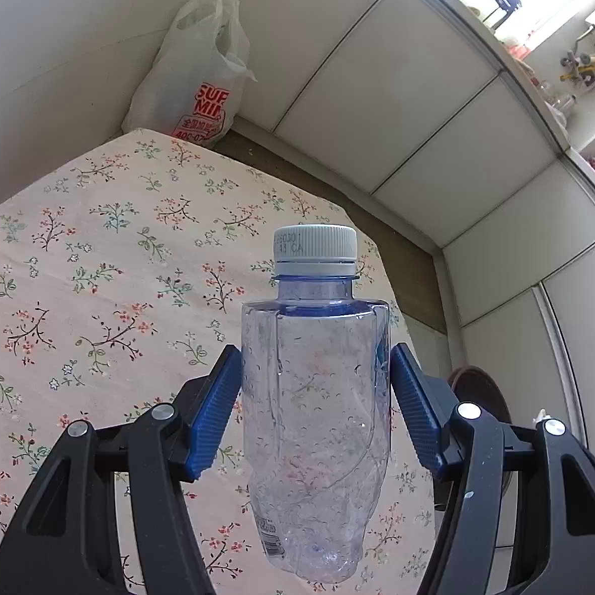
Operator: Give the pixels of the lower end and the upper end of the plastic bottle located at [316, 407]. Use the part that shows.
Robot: [313, 583] and [319, 224]
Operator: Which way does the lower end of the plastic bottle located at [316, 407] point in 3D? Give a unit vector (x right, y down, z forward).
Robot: [-0.02, 1.00, -0.03]
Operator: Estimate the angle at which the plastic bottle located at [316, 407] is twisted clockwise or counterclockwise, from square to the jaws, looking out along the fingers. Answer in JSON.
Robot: {"direction": "clockwise", "degrees": 1}
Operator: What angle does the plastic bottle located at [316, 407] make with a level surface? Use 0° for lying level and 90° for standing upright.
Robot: 27 degrees.
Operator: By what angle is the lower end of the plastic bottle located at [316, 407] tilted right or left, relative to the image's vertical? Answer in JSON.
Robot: {"direction": "left", "degrees": 1}
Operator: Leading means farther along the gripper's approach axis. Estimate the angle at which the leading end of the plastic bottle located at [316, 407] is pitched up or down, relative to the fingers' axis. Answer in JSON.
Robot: {"direction": "up", "degrees": 69}
